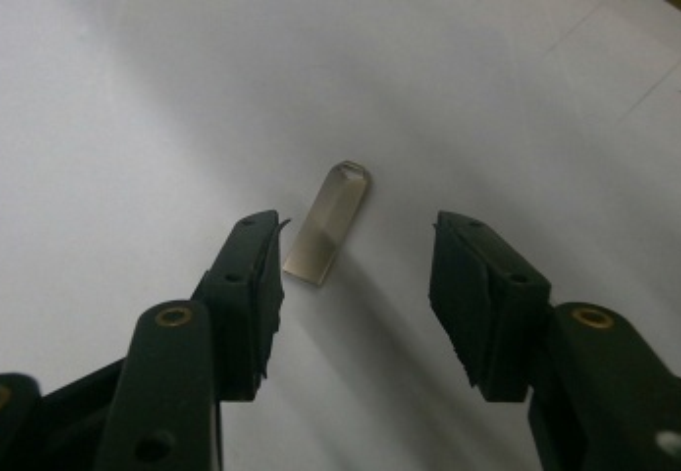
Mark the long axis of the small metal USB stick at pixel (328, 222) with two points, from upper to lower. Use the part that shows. (358, 163) and (299, 280)
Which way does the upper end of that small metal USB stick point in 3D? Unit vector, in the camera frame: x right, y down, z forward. [0.43, -0.87, 0.22]
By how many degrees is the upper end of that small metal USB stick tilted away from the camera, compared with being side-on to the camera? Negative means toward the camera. 14
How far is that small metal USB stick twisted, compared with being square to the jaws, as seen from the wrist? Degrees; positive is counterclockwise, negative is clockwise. -30
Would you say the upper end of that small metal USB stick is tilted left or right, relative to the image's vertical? right
